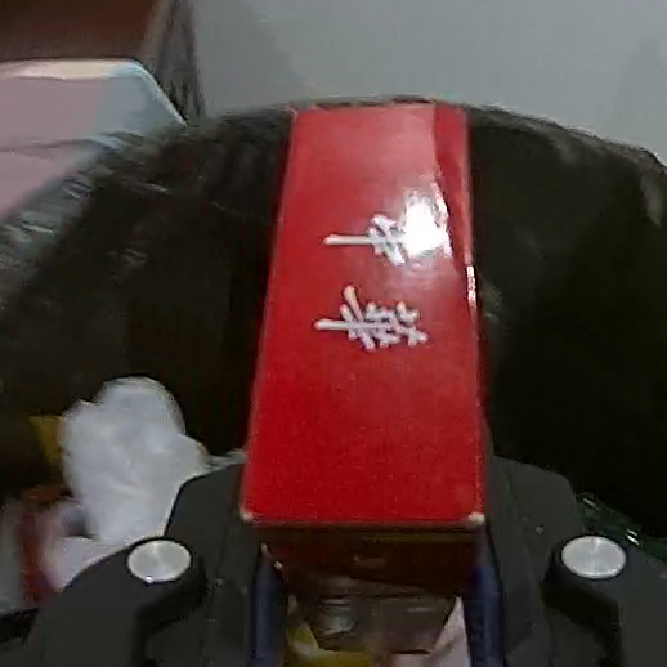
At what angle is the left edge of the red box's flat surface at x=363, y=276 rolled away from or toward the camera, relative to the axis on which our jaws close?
2° away
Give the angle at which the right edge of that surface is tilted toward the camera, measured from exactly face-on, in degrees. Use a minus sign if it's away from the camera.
4
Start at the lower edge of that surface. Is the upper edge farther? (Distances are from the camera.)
yes
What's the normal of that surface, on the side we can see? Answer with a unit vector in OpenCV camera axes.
[-0.09, -0.48, -0.87]
